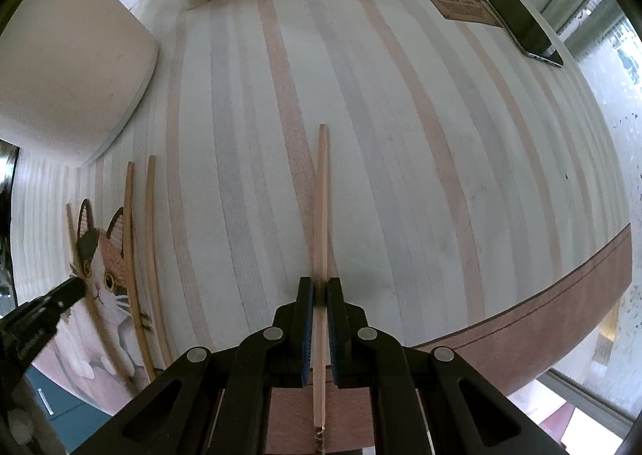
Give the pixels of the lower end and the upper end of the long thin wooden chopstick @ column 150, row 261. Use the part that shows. column 169, row 366 and column 152, row 155
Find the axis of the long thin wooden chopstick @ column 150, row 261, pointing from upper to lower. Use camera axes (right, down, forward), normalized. [0.06, 1.00, -0.05]
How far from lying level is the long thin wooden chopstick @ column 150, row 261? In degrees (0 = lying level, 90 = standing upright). 0 deg.
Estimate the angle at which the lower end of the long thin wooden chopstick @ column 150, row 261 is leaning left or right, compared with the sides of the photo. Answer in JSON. {"direction": "right", "degrees": 4}
